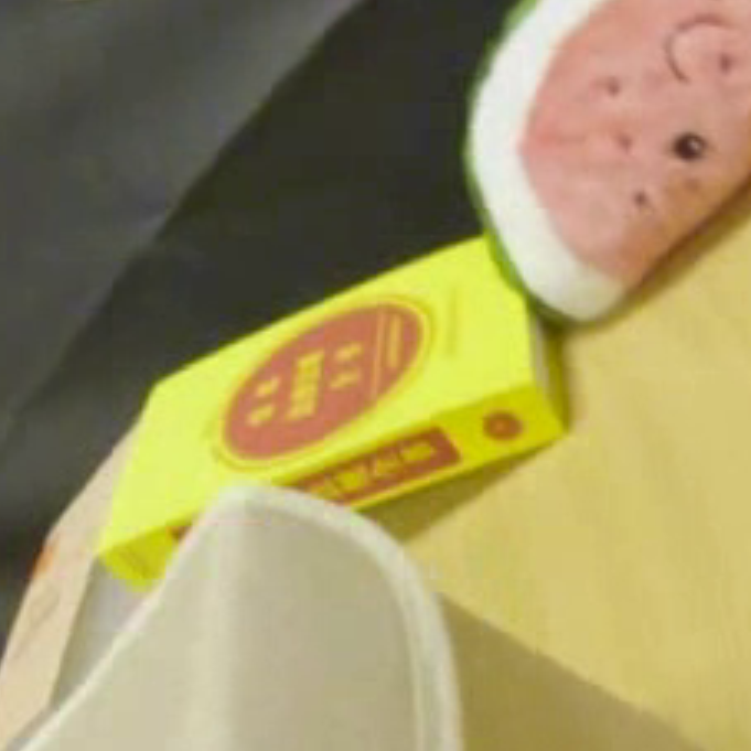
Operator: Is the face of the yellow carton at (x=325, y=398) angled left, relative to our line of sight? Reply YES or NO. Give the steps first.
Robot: Normal (right, down, forward): [-0.51, -0.68, -0.52]
Result: YES
